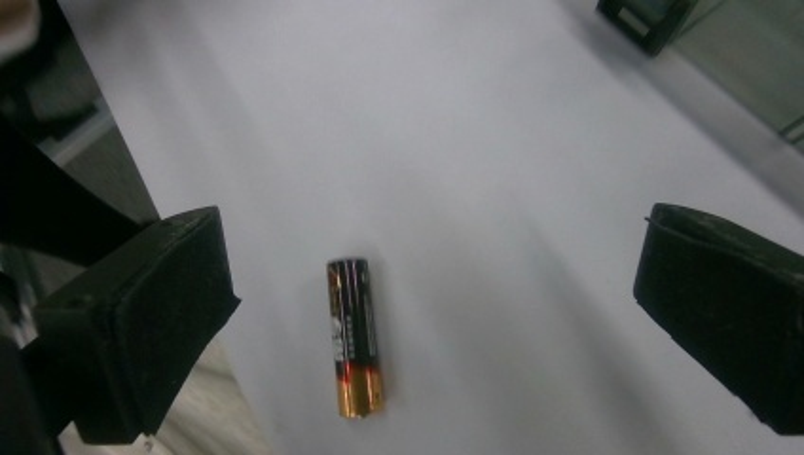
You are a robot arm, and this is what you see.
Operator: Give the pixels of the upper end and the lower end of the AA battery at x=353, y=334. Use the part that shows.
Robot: x=346, y=258 and x=362, y=417
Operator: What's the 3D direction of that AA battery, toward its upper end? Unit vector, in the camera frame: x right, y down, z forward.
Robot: x=-0.12, y=-0.98, z=0.17
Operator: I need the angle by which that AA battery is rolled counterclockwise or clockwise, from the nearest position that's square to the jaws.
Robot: 8 deg counterclockwise
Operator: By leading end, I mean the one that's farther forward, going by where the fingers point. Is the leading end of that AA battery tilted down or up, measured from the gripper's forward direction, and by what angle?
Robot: 63 deg up
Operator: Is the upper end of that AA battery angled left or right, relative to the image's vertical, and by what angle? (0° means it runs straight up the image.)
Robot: 6 deg left
